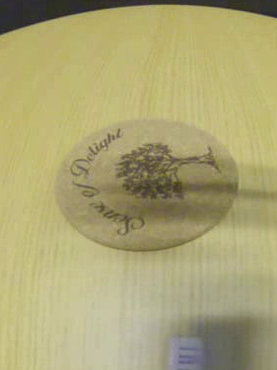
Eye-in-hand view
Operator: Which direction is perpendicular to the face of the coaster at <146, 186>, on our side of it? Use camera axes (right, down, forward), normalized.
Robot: [-0.08, -0.53, -0.85]
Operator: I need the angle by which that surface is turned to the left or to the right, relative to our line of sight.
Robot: left by 4 degrees
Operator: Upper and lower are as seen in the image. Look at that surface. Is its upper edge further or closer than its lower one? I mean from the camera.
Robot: further
